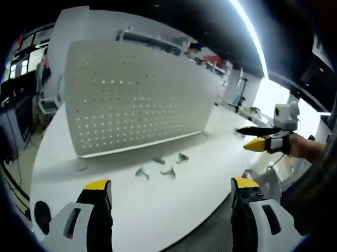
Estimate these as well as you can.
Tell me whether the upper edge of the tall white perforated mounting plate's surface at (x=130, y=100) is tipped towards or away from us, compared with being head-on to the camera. Towards
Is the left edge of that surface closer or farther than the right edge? Closer
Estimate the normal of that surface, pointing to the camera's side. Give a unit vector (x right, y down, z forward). (0.59, 0.48, -0.65)
